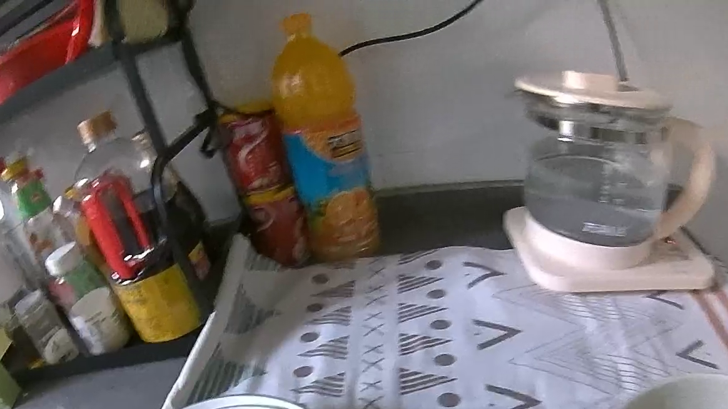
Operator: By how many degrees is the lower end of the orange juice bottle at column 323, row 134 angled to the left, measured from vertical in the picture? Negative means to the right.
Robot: -12
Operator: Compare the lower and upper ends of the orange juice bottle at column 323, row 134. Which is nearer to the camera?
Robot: Upper
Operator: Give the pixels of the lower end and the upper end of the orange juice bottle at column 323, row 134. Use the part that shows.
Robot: column 348, row 258 and column 296, row 14
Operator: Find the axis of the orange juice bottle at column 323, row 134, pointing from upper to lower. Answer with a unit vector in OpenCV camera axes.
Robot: (0.15, 0.93, 0.32)
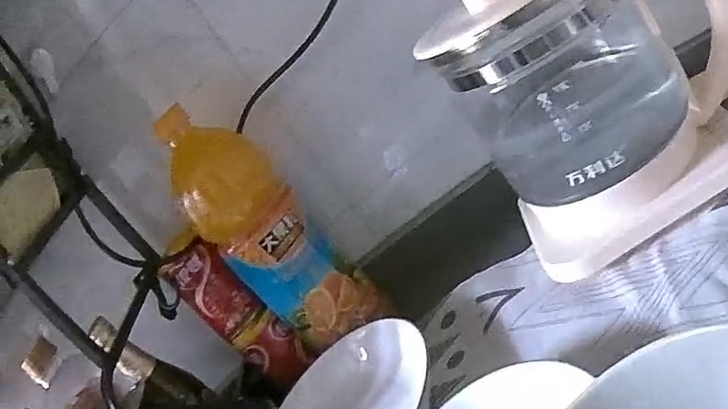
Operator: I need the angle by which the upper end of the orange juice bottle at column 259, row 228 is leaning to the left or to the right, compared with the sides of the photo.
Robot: 39° left
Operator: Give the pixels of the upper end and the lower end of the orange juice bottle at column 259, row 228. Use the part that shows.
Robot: column 168, row 109 and column 360, row 343
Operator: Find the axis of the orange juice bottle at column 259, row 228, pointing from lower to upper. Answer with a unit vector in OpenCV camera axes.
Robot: (-0.63, -0.75, -0.20)
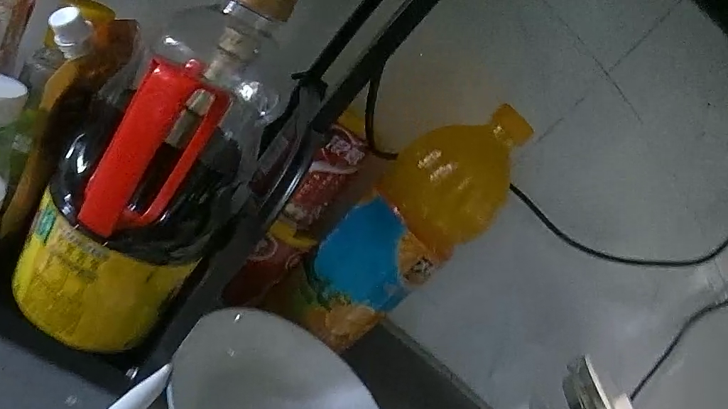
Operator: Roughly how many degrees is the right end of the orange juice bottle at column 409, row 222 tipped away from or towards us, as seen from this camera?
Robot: 7° towards
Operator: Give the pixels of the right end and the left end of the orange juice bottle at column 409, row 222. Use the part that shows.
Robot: column 519, row 115 and column 296, row 334
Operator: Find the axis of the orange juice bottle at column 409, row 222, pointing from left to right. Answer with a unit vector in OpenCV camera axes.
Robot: (0.68, -0.72, -0.15)
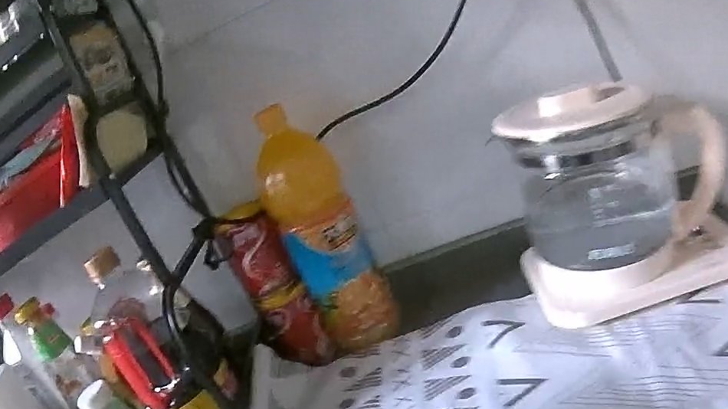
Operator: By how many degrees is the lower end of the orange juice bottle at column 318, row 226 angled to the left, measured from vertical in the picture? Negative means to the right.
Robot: -25
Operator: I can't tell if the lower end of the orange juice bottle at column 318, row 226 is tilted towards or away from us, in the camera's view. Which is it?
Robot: Away
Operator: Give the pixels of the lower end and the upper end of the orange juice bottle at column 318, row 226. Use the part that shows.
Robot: column 374, row 344 and column 265, row 108
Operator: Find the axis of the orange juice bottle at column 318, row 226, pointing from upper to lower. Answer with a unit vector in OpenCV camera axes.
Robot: (0.39, 0.90, 0.22)
